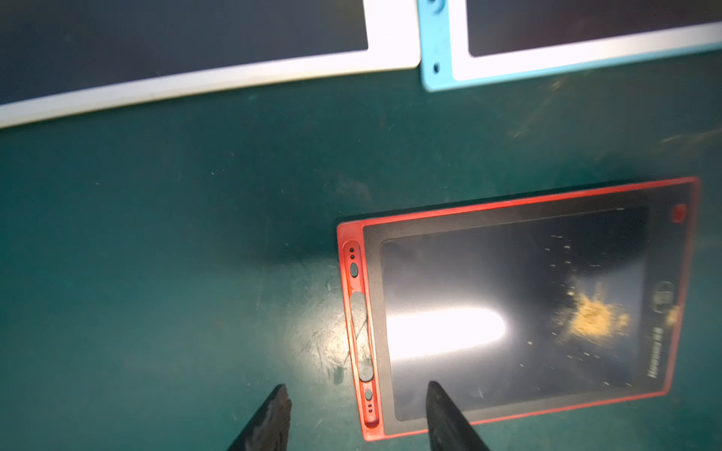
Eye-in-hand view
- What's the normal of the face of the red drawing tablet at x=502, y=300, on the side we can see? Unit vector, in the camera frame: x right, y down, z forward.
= x=0.06, y=0.15, z=-0.99
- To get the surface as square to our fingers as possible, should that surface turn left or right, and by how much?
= Turn it 3° left
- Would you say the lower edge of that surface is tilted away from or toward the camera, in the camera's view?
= Away from the camera
